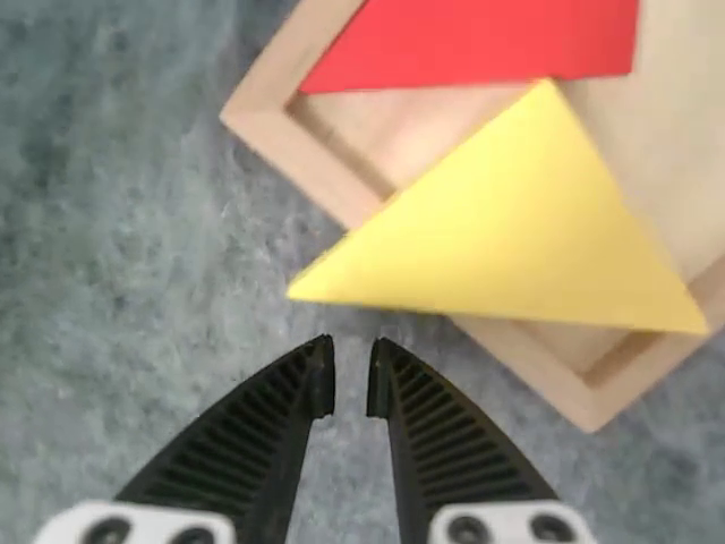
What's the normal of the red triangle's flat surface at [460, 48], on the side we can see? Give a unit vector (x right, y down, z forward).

[0.00, 0.28, -0.96]

